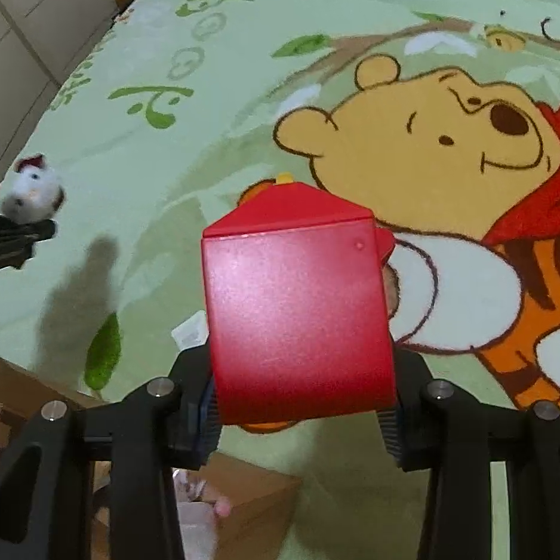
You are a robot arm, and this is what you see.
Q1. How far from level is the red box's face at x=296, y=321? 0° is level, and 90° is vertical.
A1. 24 degrees

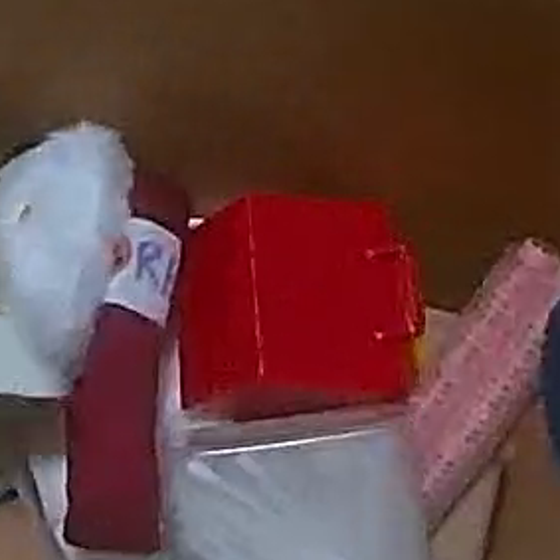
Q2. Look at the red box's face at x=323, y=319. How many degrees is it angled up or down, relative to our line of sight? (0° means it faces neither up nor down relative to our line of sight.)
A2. Up by 13 degrees

